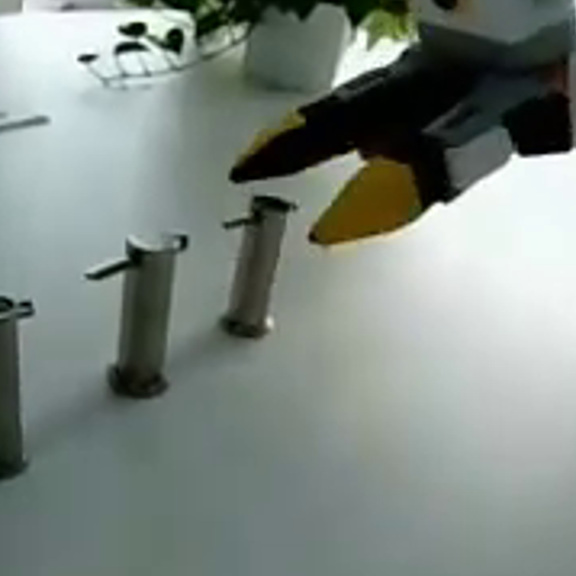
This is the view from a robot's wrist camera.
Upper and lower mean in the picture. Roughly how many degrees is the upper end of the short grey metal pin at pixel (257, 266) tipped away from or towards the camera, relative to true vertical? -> away by 5°
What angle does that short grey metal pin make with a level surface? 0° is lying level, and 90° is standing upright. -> 85°
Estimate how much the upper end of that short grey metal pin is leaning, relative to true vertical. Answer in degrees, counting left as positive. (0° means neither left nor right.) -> 1
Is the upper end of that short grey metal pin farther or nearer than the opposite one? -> nearer
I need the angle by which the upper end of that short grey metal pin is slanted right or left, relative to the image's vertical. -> right by 11°
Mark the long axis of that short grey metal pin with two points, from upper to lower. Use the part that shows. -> (271, 195) and (243, 337)
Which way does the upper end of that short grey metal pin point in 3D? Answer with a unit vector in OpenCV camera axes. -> (0.20, -0.91, -0.37)
